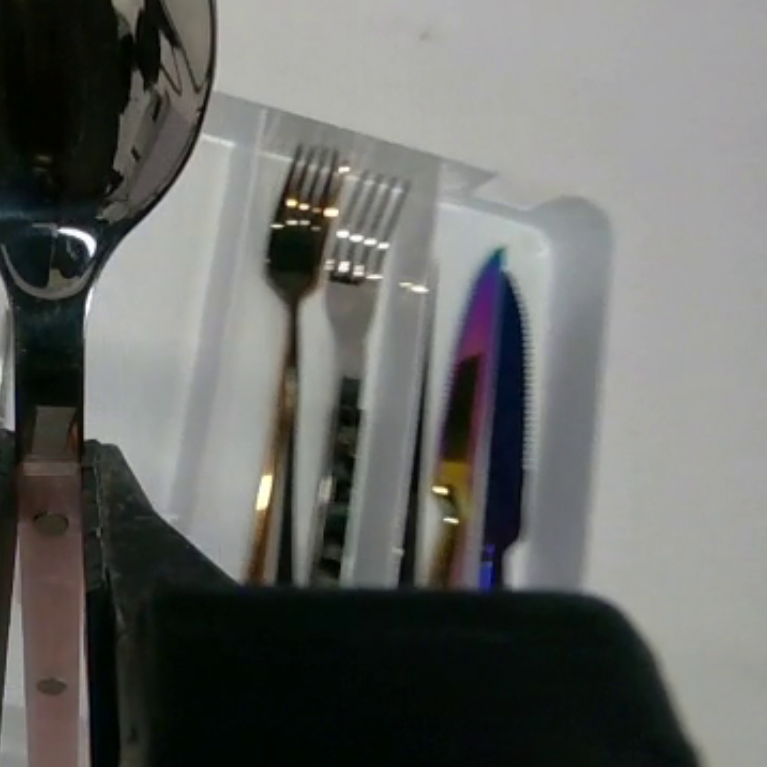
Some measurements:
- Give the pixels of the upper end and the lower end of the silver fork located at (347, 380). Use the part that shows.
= (366, 174) and (327, 586)
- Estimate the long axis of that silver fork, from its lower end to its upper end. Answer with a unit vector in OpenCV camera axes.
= x=0.08, y=-0.96, z=0.26
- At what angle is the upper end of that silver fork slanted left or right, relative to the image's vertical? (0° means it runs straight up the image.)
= right by 5°
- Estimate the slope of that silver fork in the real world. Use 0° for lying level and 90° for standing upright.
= 3°
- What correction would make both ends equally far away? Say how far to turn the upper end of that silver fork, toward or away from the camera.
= turn it toward the camera by 16°
